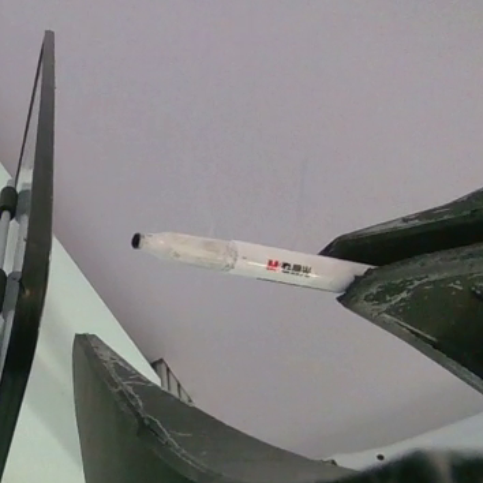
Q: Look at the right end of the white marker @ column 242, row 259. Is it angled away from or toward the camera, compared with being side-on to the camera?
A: away
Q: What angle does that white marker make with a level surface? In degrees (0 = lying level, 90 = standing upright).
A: 35°
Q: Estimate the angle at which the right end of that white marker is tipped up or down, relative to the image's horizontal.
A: down by 10°
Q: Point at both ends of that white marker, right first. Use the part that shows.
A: column 367, row 281 and column 132, row 240
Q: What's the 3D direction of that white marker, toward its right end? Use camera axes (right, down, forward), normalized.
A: [0.81, 0.16, 0.56]
